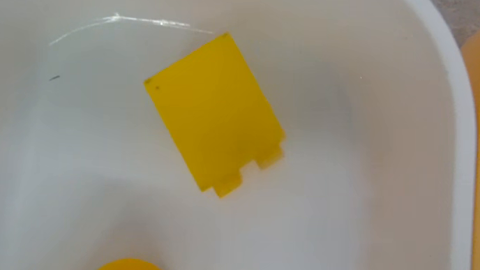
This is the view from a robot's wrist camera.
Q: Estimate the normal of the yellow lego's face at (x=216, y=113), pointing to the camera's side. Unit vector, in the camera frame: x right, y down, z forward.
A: [-0.03, 0.00, -1.00]
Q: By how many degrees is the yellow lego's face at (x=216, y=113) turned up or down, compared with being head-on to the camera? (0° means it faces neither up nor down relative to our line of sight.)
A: 3 degrees up
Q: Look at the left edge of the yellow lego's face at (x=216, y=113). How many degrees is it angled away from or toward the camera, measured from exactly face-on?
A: 4 degrees away from the camera
